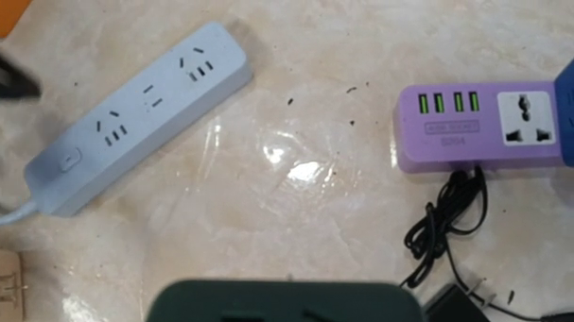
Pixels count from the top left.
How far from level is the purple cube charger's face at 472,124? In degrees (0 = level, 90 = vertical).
0°.

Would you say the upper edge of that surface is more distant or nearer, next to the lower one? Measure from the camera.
More distant.

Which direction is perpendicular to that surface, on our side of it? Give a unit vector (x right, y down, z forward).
[-0.11, -0.23, -0.97]

